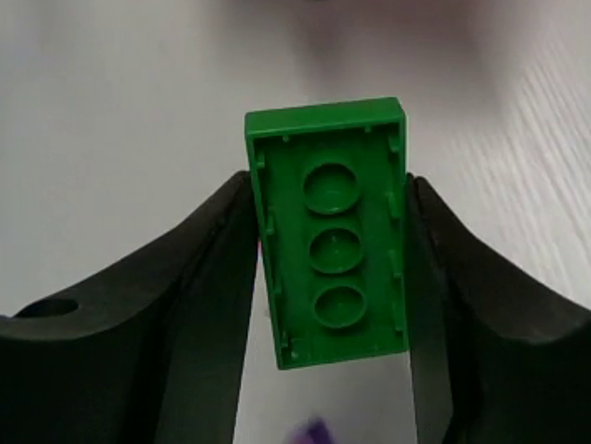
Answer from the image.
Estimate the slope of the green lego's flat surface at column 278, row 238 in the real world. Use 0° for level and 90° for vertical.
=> 41°
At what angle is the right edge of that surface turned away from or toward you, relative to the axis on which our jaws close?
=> 6° away
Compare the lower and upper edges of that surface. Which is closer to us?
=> upper
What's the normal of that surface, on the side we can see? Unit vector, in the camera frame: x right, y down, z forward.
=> [0.01, 0.53, -0.85]
